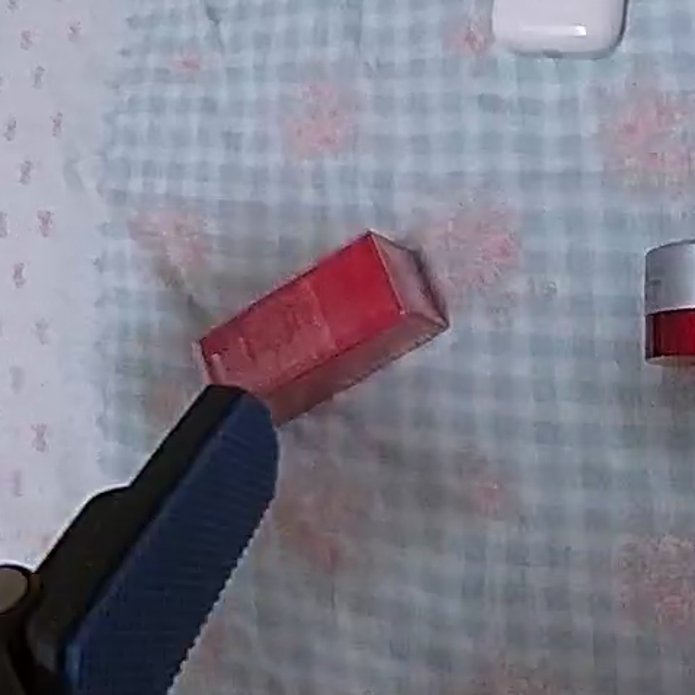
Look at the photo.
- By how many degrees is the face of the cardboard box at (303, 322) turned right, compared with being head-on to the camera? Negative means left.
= -31
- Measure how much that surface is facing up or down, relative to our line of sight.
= 6° up
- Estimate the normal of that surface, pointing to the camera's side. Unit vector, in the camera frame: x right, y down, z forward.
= (-0.46, -0.06, -0.88)
